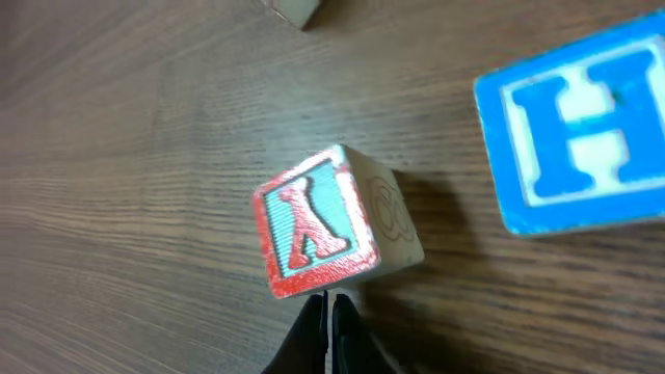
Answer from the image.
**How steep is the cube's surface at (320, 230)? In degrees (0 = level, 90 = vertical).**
1°

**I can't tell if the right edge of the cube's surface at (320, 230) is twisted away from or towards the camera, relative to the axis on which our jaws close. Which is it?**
Towards

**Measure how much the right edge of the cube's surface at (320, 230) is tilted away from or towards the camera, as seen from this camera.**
Towards by 34°

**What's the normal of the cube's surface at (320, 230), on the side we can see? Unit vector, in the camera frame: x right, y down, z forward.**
(-0.54, -0.13, -0.83)

